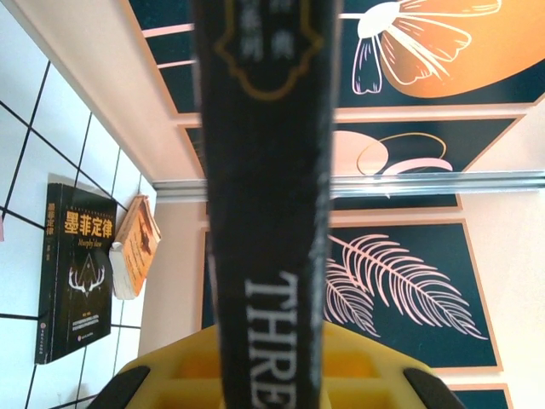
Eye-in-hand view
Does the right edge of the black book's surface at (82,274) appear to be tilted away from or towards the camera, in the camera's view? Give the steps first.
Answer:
Normal (right, down, forward): x=1.00, y=-0.03, z=-0.03
Result: Away
